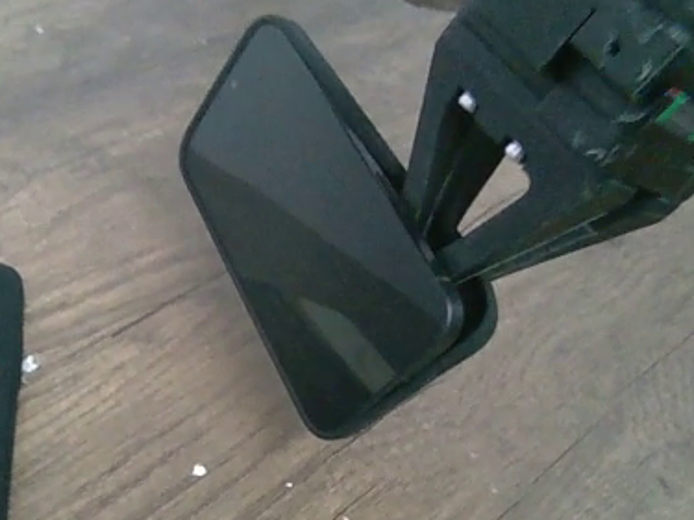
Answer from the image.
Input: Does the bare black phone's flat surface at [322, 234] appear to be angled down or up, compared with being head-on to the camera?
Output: up
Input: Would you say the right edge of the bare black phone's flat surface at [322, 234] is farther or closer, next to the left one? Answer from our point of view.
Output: closer
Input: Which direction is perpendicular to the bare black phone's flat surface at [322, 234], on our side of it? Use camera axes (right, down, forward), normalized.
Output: [-0.63, -0.09, -0.77]
